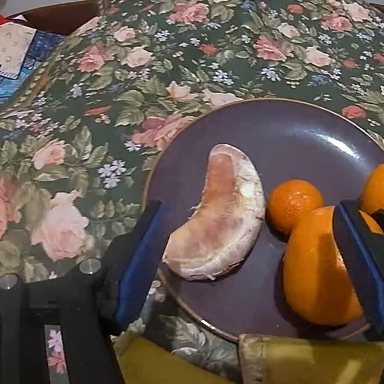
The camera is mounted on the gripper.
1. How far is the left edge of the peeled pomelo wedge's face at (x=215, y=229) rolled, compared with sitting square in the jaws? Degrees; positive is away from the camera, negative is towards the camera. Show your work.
Normal (right, down, forward): (-0.22, -0.58, -0.78)
Line between the fingertips: (0.98, 0.02, -0.18)
Result: 5
